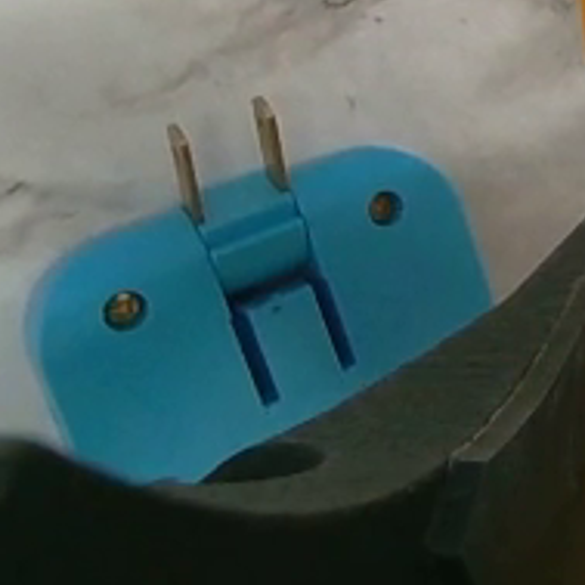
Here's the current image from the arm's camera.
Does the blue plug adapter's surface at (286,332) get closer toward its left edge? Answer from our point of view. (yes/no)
Yes
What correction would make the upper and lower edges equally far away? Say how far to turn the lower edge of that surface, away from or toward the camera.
Turn it 8° toward the camera
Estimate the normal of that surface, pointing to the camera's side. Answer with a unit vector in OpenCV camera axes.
(0.25, 0.11, -0.96)
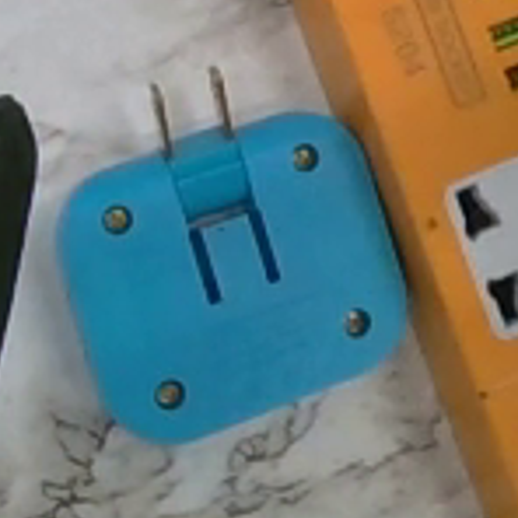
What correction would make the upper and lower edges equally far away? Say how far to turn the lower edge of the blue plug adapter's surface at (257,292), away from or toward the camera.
Turn it 2° toward the camera
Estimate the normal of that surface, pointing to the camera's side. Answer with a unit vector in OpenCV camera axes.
(0.17, 0.01, -0.99)
